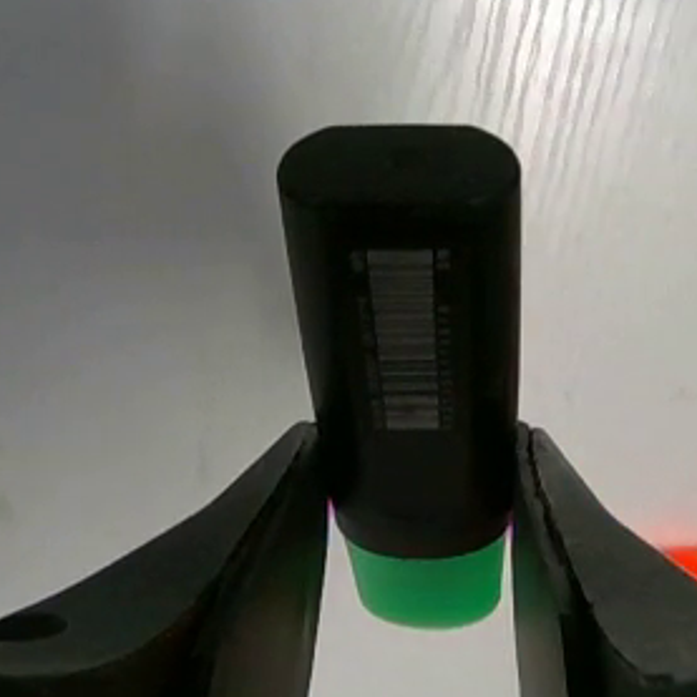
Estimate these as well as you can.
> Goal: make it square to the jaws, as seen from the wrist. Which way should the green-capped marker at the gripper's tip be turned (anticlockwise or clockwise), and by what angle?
0 degrees
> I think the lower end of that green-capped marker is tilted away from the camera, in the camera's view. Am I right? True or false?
true
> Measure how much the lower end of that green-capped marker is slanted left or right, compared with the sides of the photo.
right by 3 degrees
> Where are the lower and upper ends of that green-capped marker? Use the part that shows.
(x=427, y=627) and (x=402, y=127)
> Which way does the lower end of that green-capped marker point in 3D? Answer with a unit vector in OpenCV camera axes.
(0.08, 0.67, 0.74)
